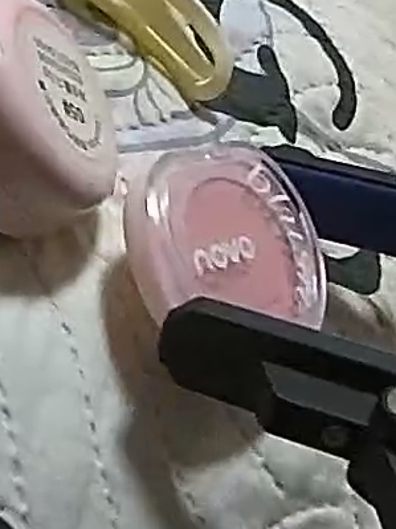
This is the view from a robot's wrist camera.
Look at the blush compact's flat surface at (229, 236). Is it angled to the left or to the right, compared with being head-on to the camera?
right
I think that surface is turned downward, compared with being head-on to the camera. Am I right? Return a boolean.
false
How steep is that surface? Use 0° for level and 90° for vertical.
2°
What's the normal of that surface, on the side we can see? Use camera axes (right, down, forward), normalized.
x=0.65, y=-0.32, z=-0.69
